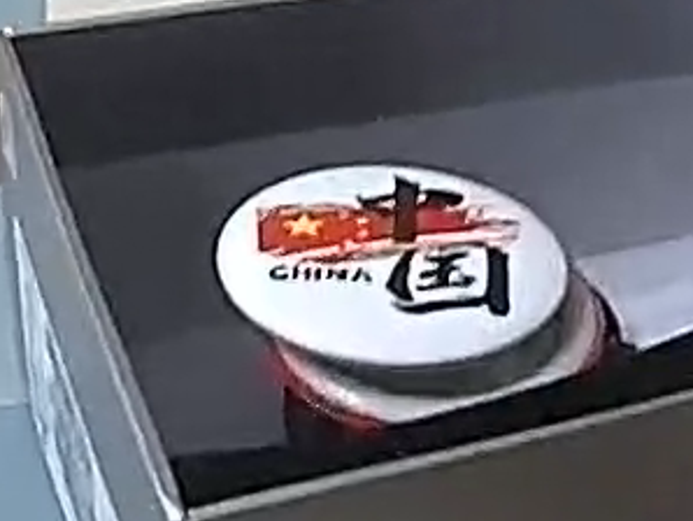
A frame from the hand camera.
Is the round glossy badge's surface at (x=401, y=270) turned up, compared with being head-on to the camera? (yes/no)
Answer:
Yes.
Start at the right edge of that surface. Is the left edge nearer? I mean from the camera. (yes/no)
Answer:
Yes.
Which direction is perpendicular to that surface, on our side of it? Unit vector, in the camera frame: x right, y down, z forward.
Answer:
x=0.07, y=-0.79, z=-0.62
